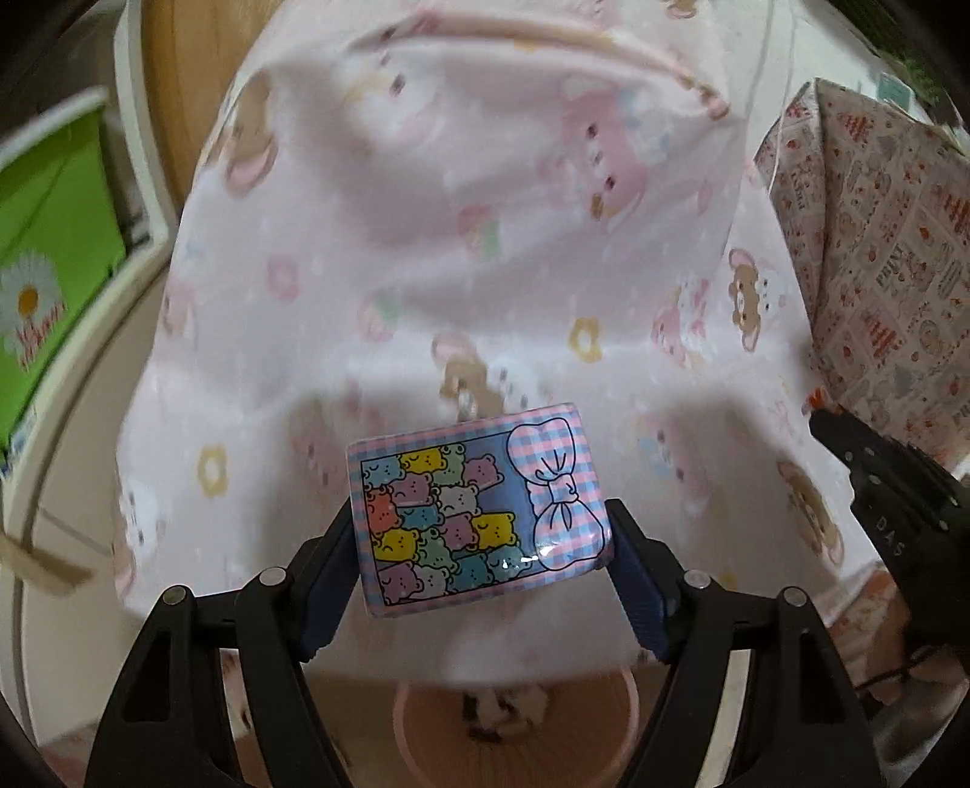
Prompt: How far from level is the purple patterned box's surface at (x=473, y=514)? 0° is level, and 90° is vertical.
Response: 10 degrees

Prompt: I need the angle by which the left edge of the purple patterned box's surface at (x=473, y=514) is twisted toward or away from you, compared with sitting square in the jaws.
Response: toward me by 2 degrees

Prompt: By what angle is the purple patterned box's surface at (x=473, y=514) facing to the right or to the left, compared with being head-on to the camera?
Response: to the right by 1 degree

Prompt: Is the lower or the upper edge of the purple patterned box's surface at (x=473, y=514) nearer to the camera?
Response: the lower edge

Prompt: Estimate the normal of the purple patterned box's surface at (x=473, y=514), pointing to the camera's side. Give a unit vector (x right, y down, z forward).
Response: x=0.05, y=-0.46, z=-0.89

